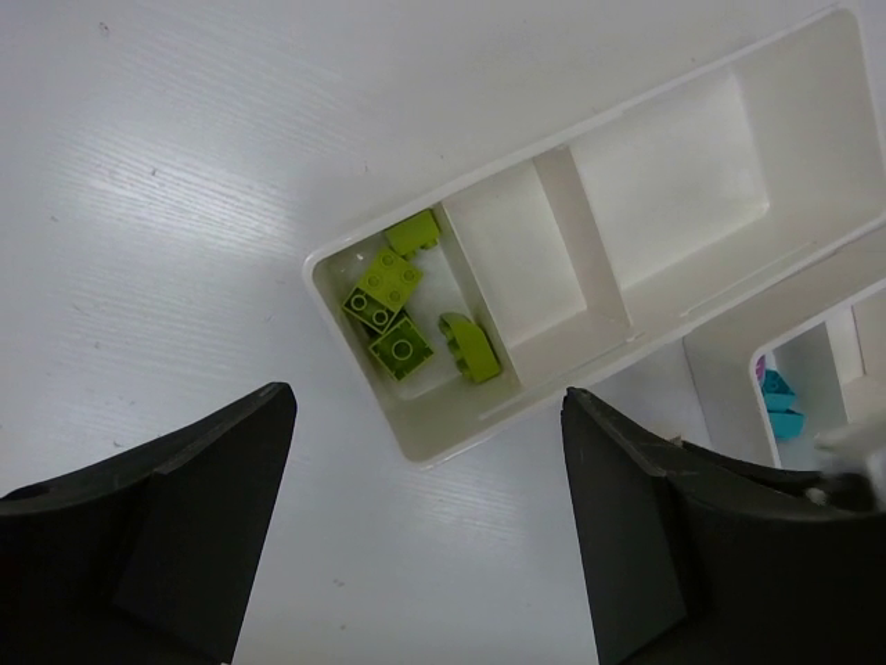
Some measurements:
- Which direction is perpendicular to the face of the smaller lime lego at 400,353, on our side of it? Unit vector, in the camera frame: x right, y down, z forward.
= [0.41, 0.26, -0.87]
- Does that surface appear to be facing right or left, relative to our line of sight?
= right
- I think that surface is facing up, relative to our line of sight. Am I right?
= no
